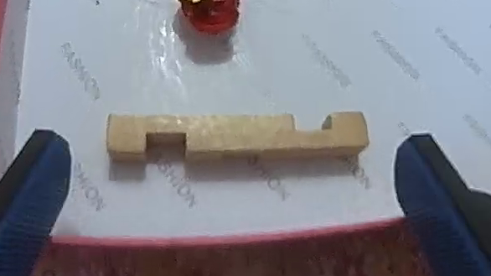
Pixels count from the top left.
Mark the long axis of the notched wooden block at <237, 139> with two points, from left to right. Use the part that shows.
<105, 133> and <369, 140>

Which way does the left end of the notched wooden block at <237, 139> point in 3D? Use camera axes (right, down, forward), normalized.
(-1.00, -0.03, -0.08)

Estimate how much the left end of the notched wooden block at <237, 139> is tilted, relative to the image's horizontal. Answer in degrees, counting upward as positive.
1

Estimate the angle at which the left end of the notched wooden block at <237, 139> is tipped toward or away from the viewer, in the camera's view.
4 degrees toward

